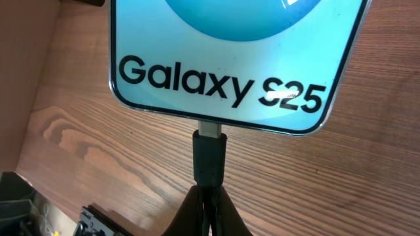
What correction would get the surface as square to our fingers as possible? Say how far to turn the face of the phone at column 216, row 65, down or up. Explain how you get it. Normal (right, down, forward): (-0.08, 0.31, -0.95)
Fingers: (0.00, -0.42, 0.91)
Result: turn it down by 7°
